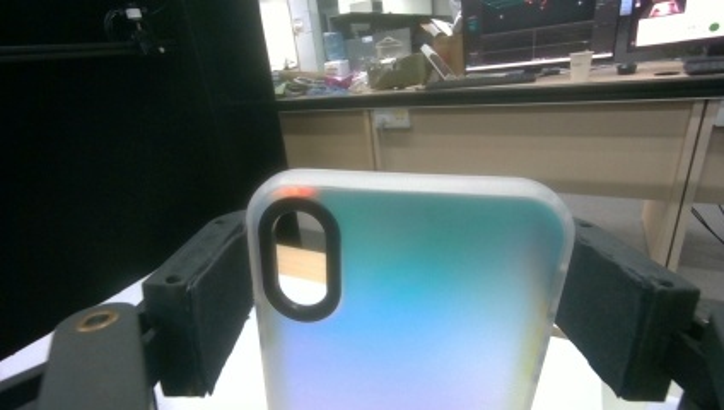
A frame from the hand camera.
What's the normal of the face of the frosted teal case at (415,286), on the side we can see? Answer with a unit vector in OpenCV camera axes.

[-0.06, 0.33, -0.94]

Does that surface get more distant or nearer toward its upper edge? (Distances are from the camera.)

nearer

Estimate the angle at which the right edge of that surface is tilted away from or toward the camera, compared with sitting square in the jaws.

3 degrees toward

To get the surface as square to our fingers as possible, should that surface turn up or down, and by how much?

turn it 1 degree up

